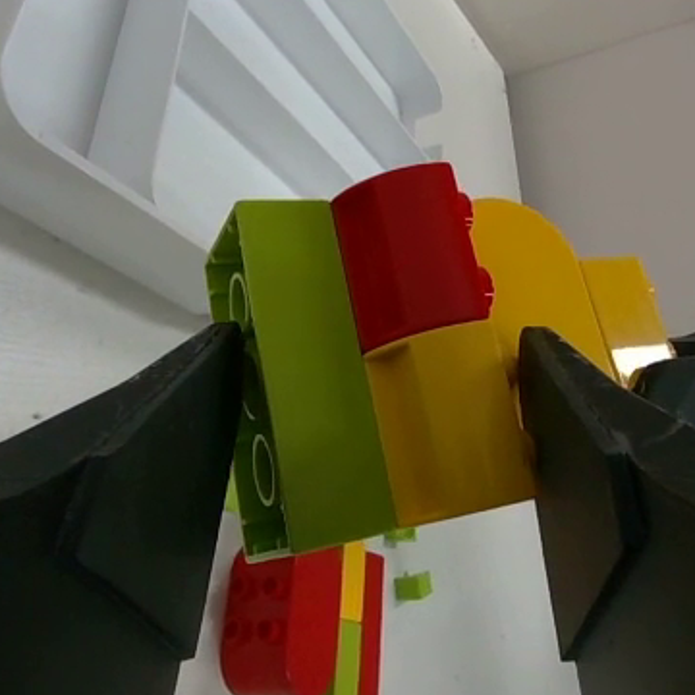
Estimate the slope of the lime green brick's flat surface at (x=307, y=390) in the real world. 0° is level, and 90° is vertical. 48 degrees.
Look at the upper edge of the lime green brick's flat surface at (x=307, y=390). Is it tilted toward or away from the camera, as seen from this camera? Away from the camera.
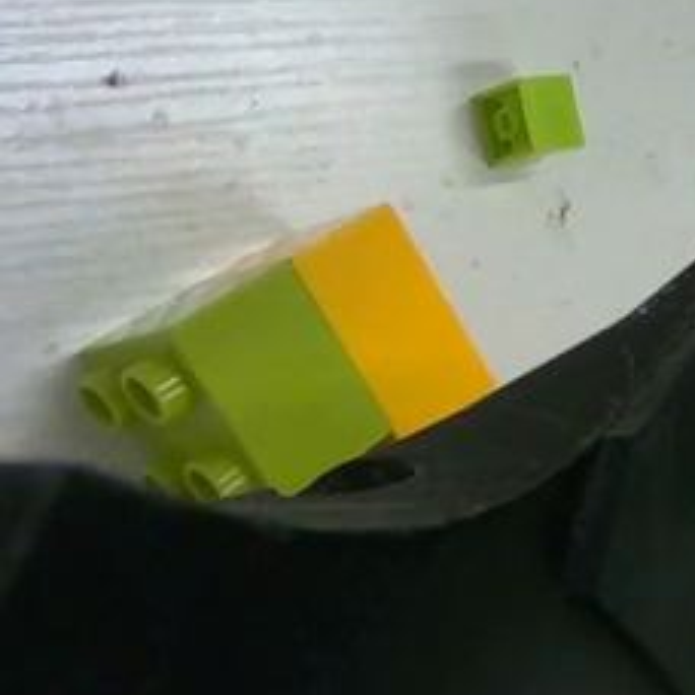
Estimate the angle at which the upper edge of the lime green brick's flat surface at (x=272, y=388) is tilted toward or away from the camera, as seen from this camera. 3 degrees away from the camera.
